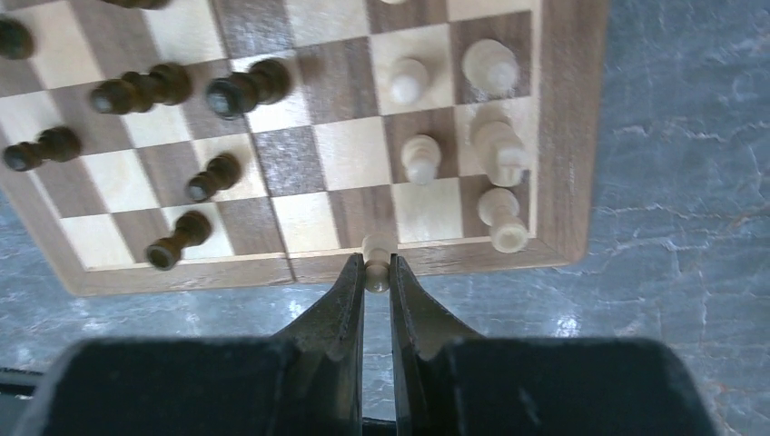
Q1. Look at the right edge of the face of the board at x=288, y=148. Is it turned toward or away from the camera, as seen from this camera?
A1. Toward

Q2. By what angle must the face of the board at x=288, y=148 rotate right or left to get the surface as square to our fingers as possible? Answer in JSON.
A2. {"turn": "right", "degrees": 7}

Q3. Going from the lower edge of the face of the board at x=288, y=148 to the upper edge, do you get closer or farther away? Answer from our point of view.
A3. Closer

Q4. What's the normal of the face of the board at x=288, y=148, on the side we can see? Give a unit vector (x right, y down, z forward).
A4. [-0.10, 0.46, -0.88]

